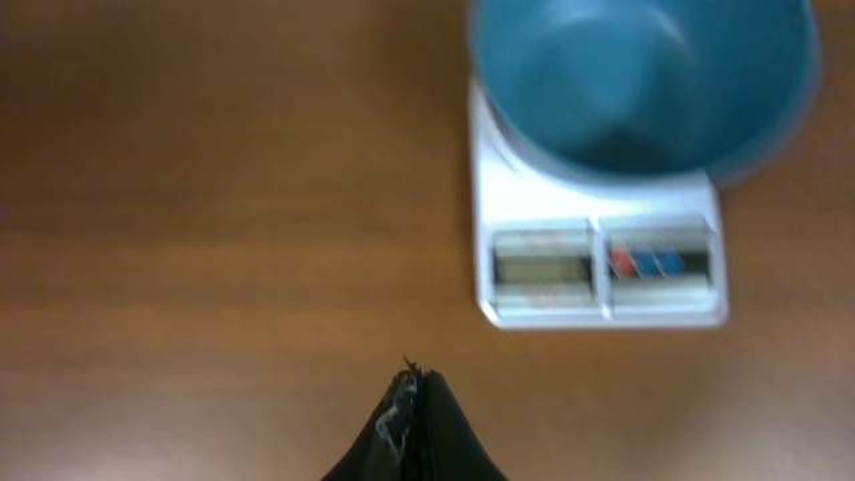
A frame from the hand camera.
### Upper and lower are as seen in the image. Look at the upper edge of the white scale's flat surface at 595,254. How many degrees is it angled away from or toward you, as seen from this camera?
4° away from me

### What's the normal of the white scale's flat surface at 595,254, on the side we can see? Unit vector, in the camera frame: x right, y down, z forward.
x=-0.07, y=-0.10, z=-0.99

